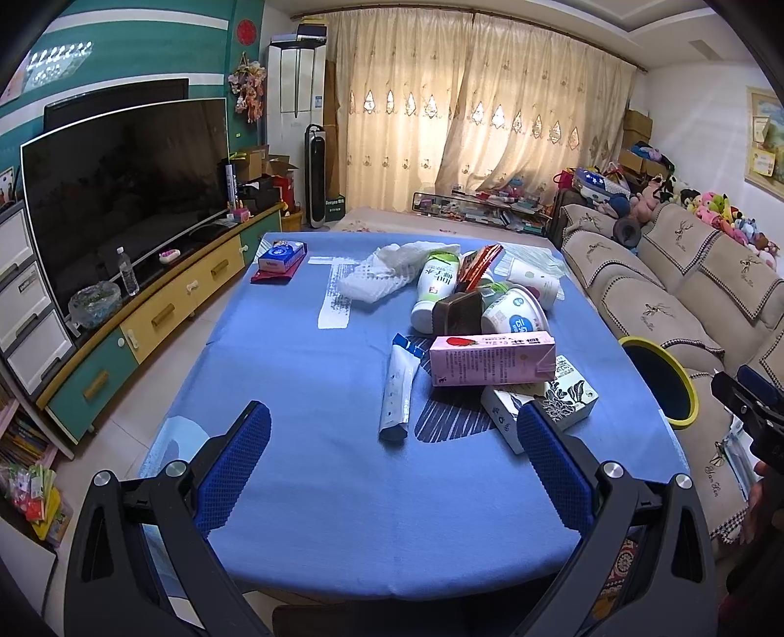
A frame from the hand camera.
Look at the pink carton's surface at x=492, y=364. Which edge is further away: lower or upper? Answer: lower
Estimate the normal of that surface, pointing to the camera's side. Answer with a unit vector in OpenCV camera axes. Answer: [-0.27, 0.20, -0.94]
